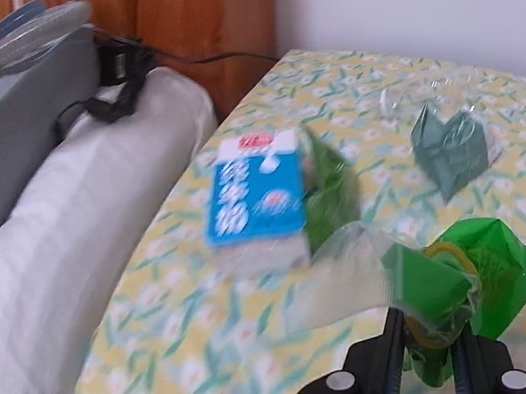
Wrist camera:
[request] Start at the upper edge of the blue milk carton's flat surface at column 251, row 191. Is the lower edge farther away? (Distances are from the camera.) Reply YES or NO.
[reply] NO
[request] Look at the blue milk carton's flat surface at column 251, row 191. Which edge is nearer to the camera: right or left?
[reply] right
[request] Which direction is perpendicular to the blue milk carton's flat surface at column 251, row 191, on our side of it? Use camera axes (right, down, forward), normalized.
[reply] [-0.17, -0.69, -0.70]
